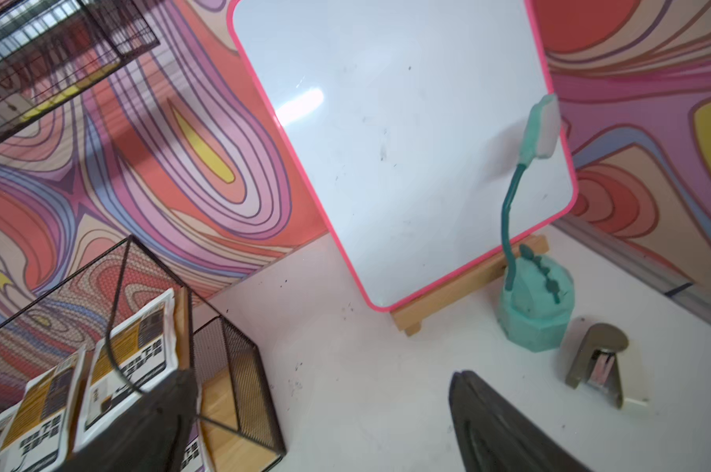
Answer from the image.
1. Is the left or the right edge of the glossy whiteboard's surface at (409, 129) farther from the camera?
Right.
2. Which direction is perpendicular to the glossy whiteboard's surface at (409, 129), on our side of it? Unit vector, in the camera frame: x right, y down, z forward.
x=0.18, y=0.21, z=-0.96
